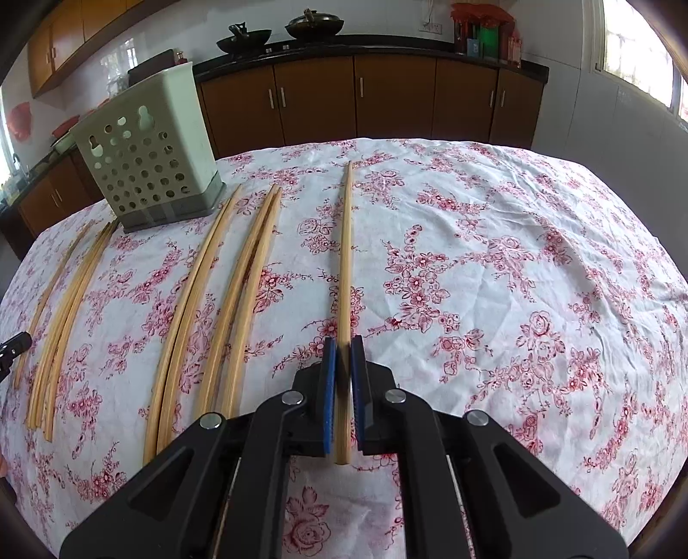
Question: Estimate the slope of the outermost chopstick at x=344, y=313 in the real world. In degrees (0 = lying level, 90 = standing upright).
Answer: 1 deg

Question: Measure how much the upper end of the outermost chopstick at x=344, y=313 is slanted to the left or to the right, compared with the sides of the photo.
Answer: to the right by 1 deg

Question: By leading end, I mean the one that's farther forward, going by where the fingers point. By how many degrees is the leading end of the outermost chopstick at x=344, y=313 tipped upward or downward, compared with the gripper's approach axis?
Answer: upward by 34 deg

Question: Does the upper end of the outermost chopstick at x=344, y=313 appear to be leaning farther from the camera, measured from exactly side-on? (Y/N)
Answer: Y

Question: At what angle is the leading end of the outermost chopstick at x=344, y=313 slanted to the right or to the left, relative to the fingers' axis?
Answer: to the right by 1 deg

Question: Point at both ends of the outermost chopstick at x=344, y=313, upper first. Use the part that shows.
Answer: x=347, y=161 and x=341, y=464

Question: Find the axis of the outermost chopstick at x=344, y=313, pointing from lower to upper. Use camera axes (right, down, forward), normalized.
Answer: x=0.02, y=-0.75, z=0.66

